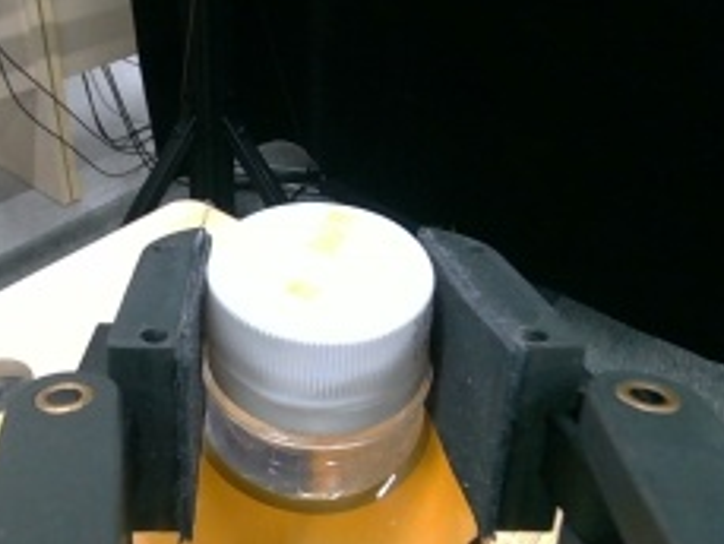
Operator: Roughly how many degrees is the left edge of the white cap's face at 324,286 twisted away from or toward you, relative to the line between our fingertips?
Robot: 0°
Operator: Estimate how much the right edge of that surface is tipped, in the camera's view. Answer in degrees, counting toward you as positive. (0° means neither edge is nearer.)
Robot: -6
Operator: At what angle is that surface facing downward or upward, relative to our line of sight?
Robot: 52° upward
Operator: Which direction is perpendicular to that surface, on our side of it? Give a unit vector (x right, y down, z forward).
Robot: x=0.10, y=-0.80, z=-0.60
